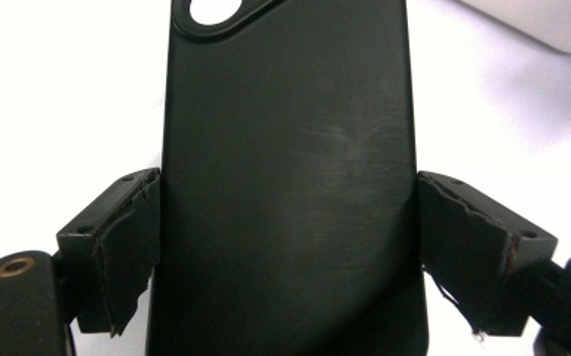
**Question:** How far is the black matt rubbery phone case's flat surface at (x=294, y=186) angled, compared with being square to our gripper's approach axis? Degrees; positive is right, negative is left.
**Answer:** -1

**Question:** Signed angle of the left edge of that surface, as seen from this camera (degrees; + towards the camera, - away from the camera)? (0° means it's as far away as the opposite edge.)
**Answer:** 6

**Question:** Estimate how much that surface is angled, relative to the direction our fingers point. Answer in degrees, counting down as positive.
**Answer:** -28

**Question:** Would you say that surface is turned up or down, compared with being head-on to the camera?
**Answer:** Up

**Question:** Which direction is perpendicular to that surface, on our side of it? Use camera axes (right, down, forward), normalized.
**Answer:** x=0.07, y=-0.17, z=-0.98

